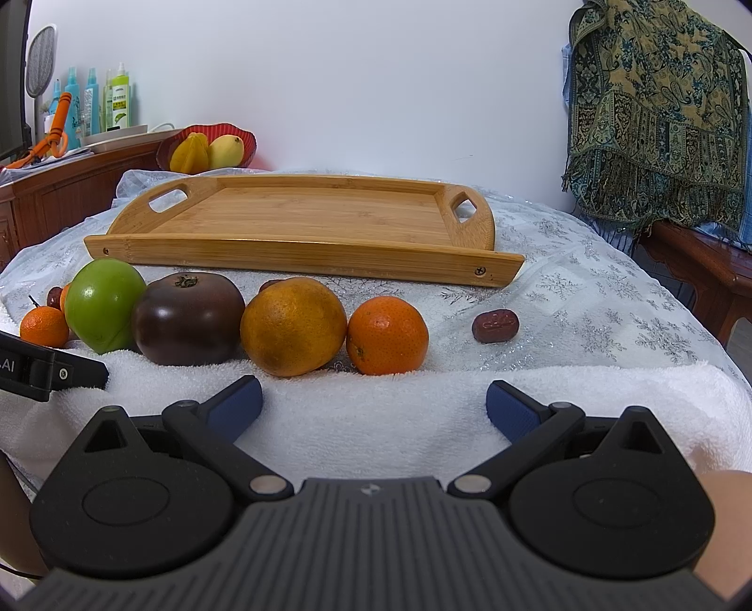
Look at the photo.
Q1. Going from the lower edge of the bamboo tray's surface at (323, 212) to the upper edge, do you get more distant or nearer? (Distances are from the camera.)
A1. more distant

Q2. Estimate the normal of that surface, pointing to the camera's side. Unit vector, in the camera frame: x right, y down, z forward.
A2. x=0.05, y=-0.86, z=-0.51

